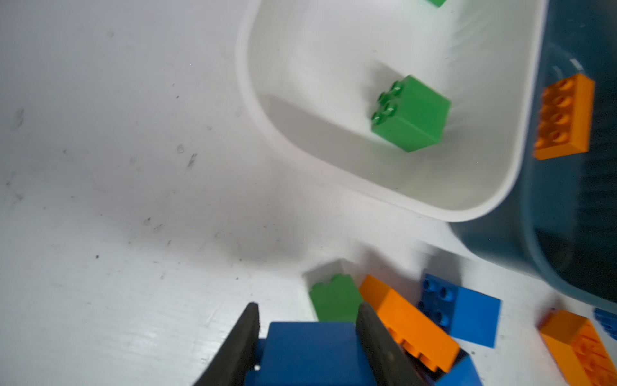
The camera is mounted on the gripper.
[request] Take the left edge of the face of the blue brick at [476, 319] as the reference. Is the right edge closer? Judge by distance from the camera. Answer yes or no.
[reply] No
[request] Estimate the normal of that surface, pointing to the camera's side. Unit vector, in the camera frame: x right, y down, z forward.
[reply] [0.21, -0.06, -0.98]
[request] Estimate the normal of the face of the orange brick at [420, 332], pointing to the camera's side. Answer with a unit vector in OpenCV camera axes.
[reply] [0.20, -0.06, -0.98]
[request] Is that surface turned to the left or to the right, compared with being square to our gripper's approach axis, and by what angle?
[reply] 13° right
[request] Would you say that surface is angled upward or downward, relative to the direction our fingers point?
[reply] Up
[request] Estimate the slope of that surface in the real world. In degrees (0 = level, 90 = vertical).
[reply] 0°
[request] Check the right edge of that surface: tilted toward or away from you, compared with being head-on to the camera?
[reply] Away
